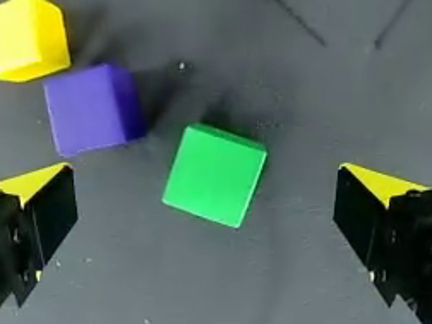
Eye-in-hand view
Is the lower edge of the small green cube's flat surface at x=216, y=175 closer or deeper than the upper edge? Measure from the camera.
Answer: Deeper
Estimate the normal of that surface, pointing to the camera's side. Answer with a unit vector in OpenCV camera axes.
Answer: [-0.09, 0.15, -0.98]
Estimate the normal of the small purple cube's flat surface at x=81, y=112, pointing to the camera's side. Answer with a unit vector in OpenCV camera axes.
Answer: [-0.07, 0.17, -0.98]
